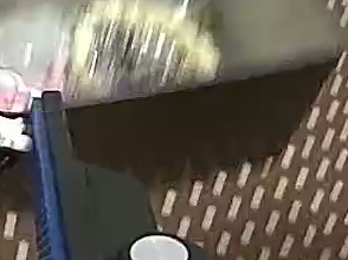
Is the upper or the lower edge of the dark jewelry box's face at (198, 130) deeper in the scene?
Lower.
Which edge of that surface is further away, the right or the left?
Right.
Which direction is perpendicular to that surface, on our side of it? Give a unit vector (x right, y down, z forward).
x=0.38, y=0.79, z=-0.48
